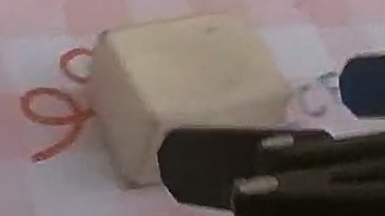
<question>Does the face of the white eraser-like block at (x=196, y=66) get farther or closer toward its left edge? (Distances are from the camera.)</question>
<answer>Closer.</answer>
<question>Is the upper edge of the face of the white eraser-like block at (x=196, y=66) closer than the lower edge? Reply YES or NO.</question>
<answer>NO</answer>
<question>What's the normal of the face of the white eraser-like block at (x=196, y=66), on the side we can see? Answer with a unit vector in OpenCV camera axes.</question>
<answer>(0.31, -0.64, -0.71)</answer>
